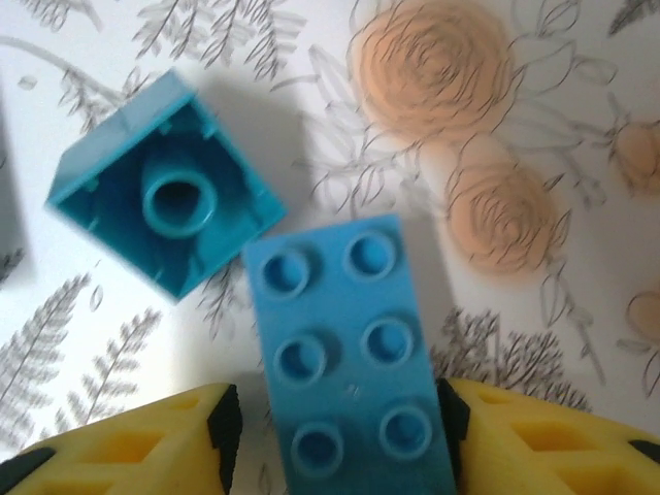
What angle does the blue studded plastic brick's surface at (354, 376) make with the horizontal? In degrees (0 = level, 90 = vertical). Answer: 1°.
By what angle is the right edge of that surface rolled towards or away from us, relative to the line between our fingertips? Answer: Towards by 1°.
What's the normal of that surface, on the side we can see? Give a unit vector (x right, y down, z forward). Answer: x=-0.03, y=-0.06, z=-1.00
